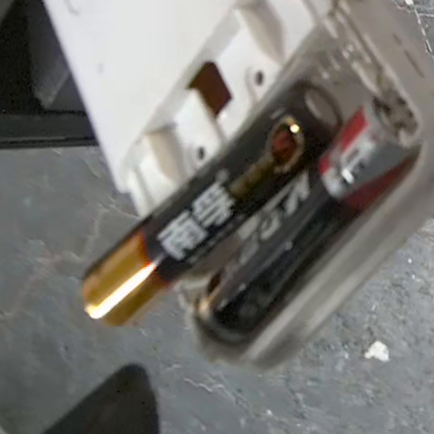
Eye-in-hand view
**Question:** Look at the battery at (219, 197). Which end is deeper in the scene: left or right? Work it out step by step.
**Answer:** Ends: right (330, 99); left (87, 313)
Axis, left to right (right, down, forward): [0.66, -0.56, -0.50]
Result: left

